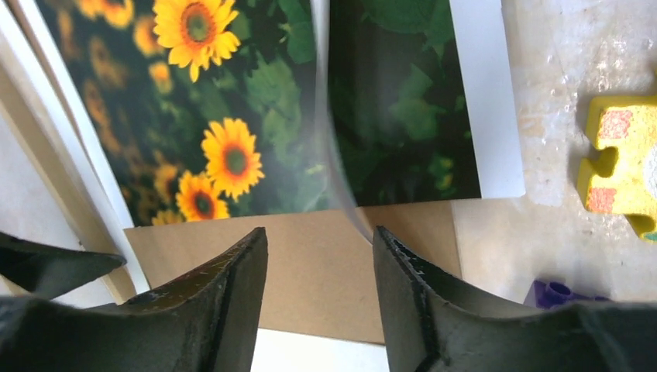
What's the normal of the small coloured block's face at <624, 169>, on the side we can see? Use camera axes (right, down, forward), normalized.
[-0.53, 0.36, -0.77]
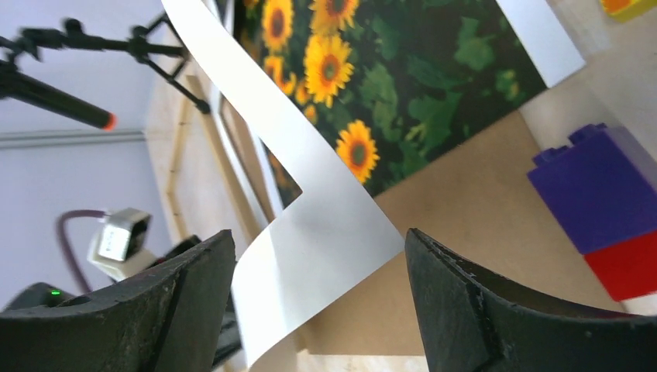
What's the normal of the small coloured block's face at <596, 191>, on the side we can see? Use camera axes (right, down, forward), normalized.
[-0.77, 0.12, -0.63]
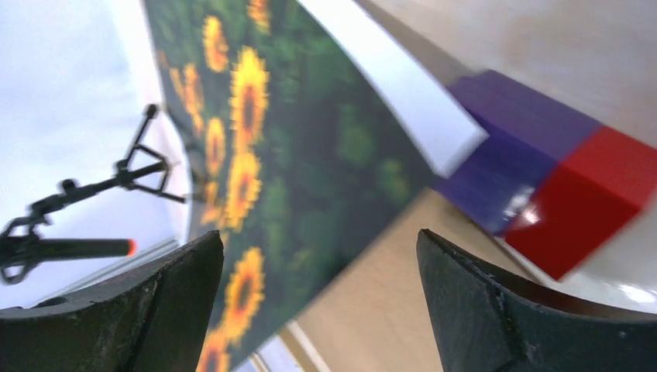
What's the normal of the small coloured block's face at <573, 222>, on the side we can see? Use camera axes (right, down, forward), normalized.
[-0.75, 0.36, -0.55]
